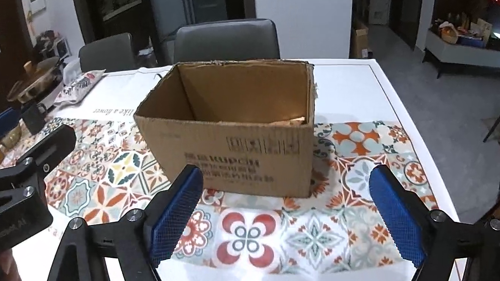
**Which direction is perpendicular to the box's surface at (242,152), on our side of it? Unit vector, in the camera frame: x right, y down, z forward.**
[-0.20, 0.73, -0.65]

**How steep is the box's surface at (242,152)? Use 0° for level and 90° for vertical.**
88 deg

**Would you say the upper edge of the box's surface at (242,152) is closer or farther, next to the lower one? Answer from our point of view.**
closer

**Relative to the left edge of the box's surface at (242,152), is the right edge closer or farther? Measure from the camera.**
closer

